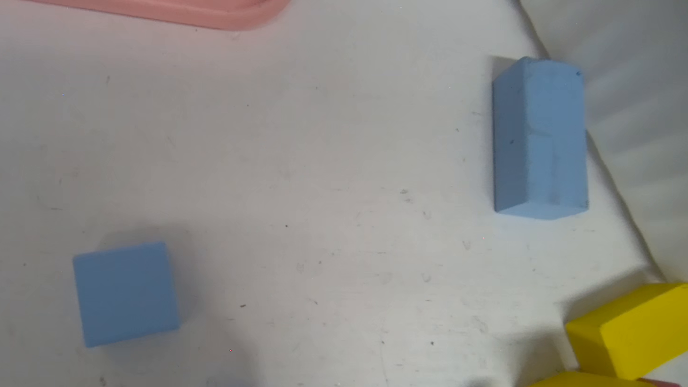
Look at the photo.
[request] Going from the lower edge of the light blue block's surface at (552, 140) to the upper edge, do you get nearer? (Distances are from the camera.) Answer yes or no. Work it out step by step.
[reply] Normal (right, down, forward): (0.37, -0.34, -0.86)
Result: no
